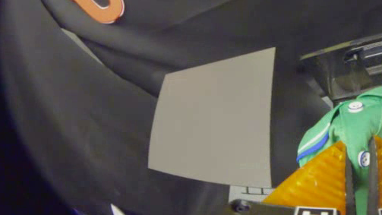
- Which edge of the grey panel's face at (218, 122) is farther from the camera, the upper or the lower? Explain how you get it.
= Normal (right, down, forward): [-0.71, -0.38, -0.60]
Result: the upper edge
